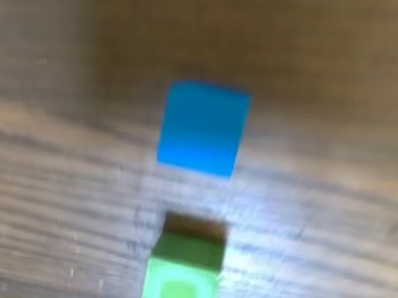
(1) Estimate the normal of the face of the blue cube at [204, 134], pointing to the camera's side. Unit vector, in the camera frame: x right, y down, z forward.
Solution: [-0.13, -0.06, -0.99]
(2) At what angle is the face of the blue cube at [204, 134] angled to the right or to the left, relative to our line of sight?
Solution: Left by 7 deg.
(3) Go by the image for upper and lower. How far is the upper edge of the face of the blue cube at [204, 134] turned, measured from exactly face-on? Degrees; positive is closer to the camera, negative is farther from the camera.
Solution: -5
